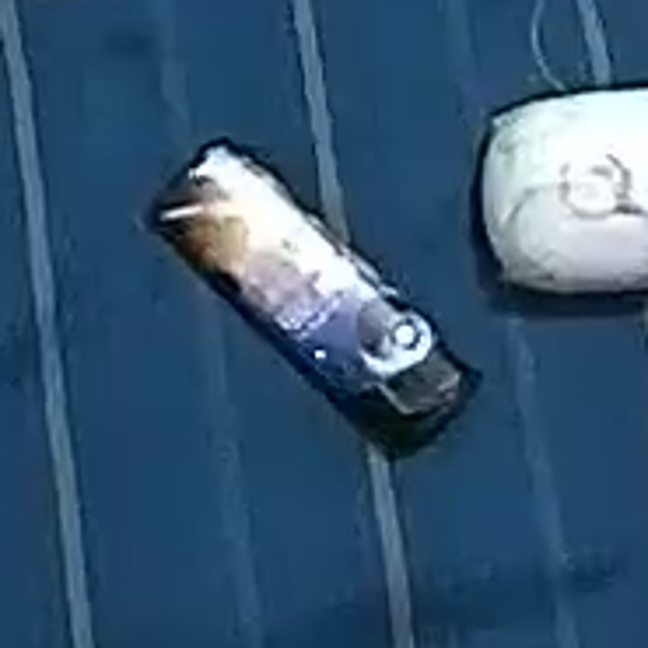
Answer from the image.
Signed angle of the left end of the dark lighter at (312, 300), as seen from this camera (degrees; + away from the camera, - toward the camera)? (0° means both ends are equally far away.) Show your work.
Ends: left (181, 171); right (444, 427)
Axis, right to left (right, down, forward): [-0.70, -0.71, 0.02]
Result: 2
